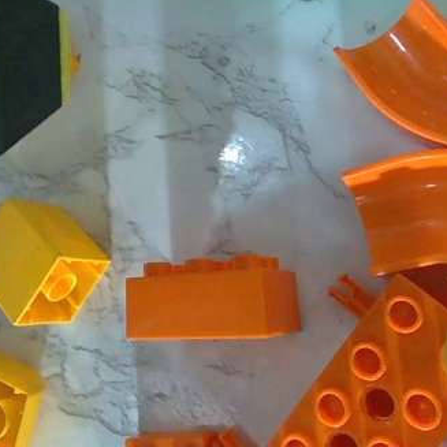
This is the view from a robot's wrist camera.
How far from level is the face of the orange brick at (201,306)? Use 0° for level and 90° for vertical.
1°
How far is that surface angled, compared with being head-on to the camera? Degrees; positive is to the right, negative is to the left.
-27
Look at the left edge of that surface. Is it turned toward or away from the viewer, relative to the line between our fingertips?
away from the viewer
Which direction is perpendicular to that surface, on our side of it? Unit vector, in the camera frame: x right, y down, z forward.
[-0.42, -0.08, -0.90]
